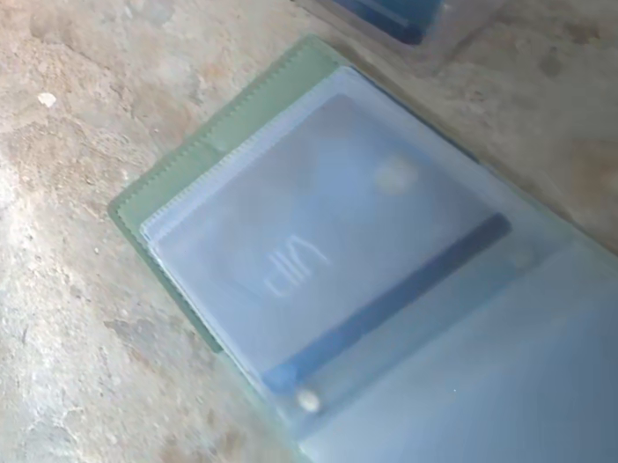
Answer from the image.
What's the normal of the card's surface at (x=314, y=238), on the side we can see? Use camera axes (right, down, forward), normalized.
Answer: [-0.10, -0.13, -0.99]
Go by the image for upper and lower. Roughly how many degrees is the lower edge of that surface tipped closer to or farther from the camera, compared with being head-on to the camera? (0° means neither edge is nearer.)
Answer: Closer by 7 deg
